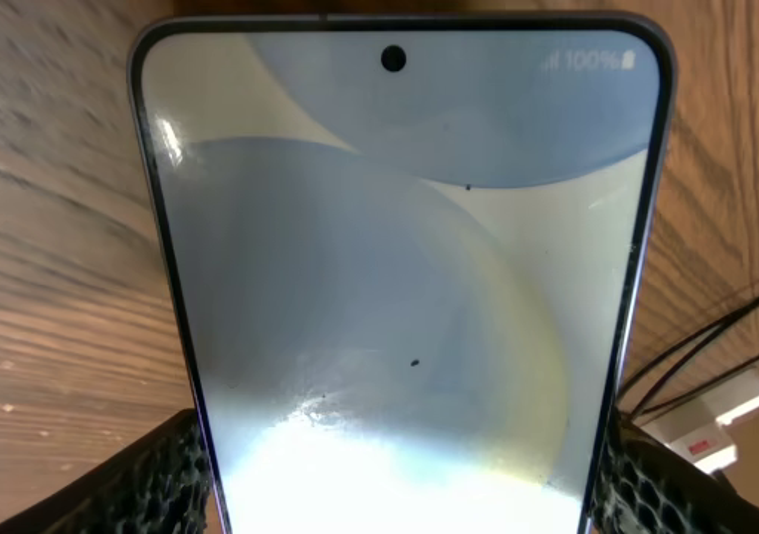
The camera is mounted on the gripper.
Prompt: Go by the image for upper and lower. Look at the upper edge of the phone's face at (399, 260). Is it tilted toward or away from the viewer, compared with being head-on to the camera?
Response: toward the viewer

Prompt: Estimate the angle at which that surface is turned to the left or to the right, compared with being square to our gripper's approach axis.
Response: to the left by 3°

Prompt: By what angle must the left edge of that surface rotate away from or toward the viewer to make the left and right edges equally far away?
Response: turn it toward the viewer by 5°

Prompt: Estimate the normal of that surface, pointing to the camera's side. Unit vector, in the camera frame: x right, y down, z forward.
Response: [-0.11, 0.37, -0.92]

